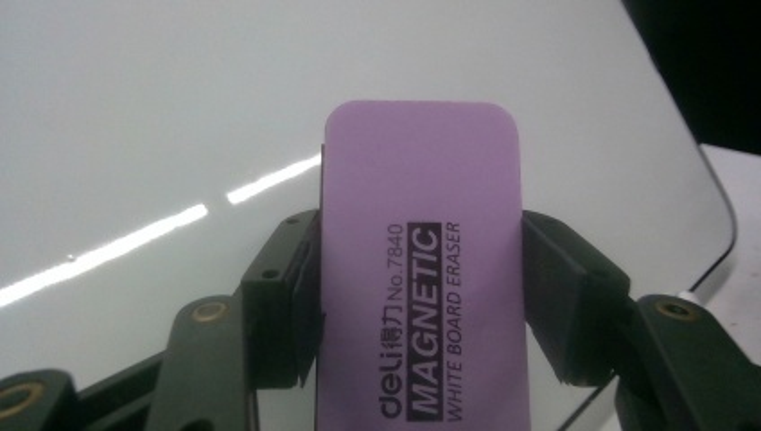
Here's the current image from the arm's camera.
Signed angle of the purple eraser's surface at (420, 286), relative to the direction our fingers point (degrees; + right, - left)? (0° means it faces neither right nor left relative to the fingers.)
2
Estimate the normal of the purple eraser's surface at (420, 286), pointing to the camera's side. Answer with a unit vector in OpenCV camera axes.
x=0.03, y=-0.15, z=-0.99
